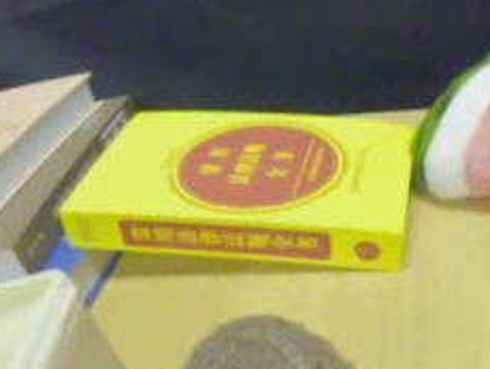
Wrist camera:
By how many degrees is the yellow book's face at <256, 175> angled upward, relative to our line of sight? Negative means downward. 55
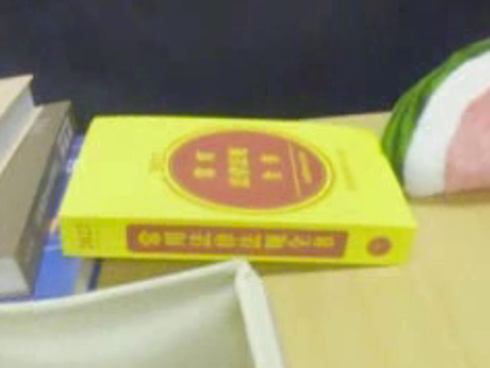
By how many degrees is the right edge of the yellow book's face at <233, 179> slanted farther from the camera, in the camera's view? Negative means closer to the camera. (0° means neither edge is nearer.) 9
